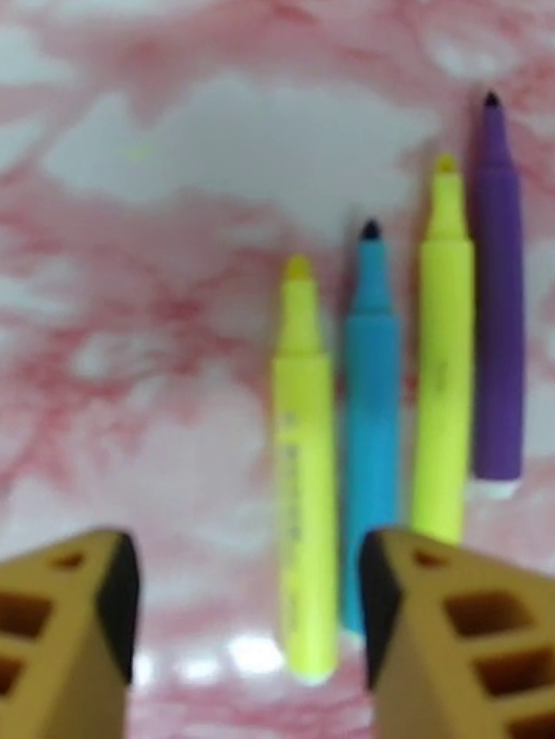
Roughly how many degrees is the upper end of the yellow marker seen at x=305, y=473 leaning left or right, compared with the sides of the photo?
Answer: Left by 2°
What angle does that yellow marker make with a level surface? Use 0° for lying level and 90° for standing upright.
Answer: 2°
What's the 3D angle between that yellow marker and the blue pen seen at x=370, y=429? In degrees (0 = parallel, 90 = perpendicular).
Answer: 5°
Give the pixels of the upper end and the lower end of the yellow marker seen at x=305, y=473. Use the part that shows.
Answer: x=295, y=257 and x=310, y=681
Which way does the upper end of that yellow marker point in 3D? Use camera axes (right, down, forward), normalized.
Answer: x=-0.05, y=-1.00, z=-0.06
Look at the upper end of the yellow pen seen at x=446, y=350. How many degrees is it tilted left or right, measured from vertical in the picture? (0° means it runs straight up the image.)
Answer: Right by 1°
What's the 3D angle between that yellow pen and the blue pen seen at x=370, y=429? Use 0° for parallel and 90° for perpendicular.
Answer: 2°
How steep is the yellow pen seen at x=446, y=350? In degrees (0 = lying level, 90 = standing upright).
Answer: 4°
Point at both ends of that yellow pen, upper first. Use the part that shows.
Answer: x=442, y=155 and x=437, y=542
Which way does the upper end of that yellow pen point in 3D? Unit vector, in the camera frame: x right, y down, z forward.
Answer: x=0.02, y=-1.00, z=-0.02
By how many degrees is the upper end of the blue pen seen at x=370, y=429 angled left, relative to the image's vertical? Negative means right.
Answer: -3
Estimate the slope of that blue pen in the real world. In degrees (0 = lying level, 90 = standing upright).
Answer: 2°
